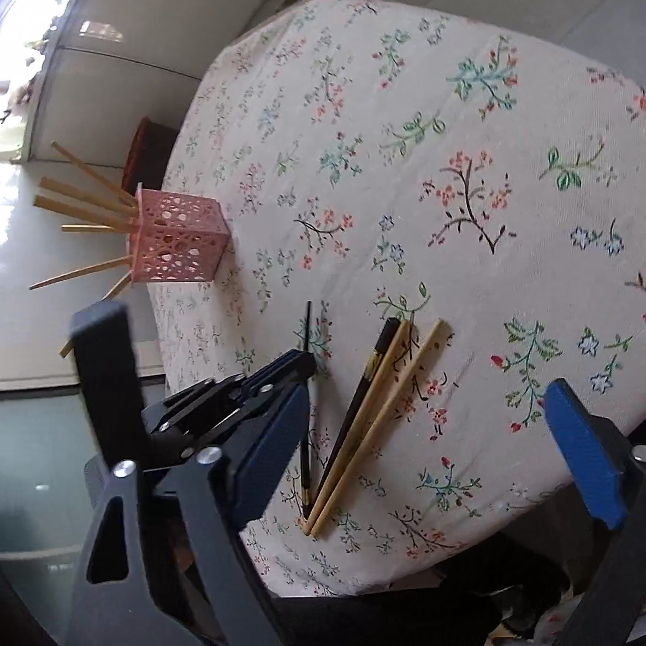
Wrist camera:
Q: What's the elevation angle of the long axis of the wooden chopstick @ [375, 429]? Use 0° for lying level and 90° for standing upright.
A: 0°
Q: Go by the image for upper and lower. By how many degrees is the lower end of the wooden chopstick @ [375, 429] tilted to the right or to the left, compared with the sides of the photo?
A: left by 31°
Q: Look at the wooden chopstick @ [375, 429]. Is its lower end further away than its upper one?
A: yes
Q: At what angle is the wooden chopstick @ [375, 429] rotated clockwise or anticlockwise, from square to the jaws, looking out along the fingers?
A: clockwise by 27°
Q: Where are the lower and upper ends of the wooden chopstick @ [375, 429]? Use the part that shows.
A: [309, 535] and [440, 318]
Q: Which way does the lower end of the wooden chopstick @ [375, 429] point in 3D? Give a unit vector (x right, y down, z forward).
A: [-0.34, 0.81, 0.48]
